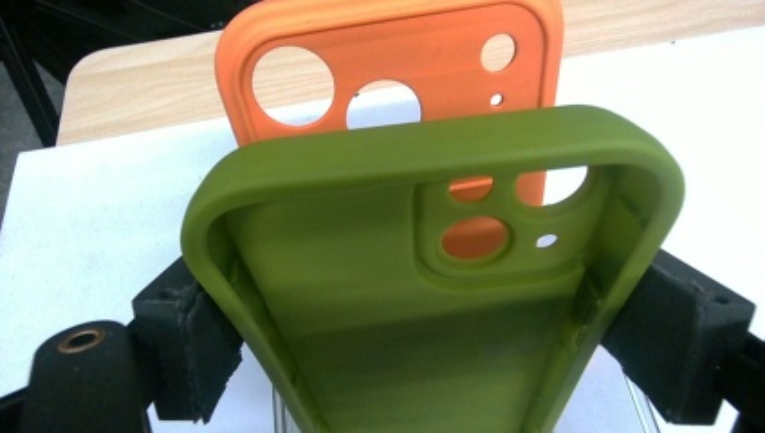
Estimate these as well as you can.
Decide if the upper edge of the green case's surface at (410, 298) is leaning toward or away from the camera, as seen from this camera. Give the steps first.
Normal (right, down, forward): (0.06, 0.58, -0.81)
Result: toward the camera
